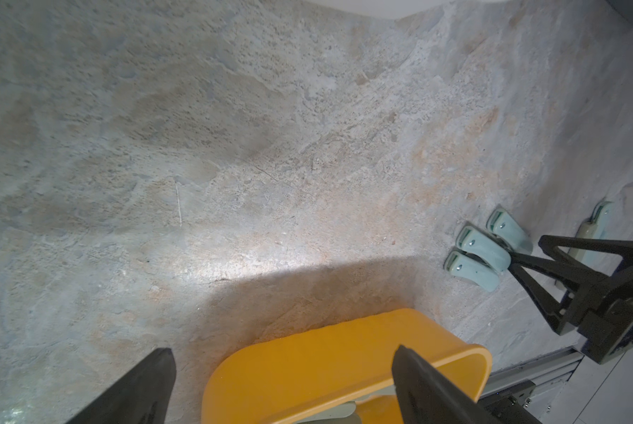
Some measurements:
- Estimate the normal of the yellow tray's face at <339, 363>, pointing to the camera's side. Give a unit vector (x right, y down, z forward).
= x=0.01, y=-0.99, z=-0.14
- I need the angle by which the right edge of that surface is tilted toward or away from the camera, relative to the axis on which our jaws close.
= 0 degrees
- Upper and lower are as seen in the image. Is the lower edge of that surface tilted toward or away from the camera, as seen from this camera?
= Toward the camera
